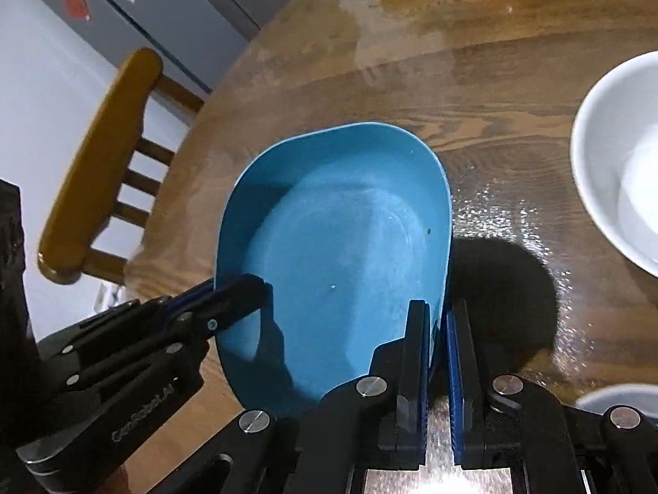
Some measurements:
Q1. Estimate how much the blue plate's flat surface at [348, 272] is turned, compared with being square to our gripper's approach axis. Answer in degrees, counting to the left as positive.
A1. 27

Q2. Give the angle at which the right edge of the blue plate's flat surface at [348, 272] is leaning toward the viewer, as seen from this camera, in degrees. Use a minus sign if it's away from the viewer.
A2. 36

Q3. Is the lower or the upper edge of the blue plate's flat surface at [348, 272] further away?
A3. Upper

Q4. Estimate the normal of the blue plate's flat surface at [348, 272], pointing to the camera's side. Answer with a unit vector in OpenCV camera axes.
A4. (-0.62, -0.21, -0.76)

